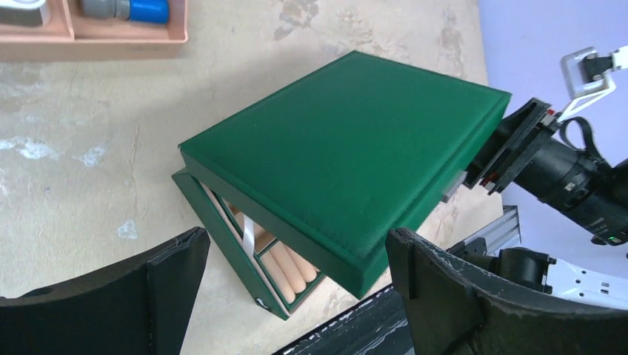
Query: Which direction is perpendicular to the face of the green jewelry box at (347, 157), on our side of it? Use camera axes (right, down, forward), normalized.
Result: x=-0.05, y=-0.72, z=-0.70
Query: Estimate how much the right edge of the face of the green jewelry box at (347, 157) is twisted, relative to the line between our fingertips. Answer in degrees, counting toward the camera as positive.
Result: 3
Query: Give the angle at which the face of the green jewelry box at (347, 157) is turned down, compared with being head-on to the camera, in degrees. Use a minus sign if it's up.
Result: -49
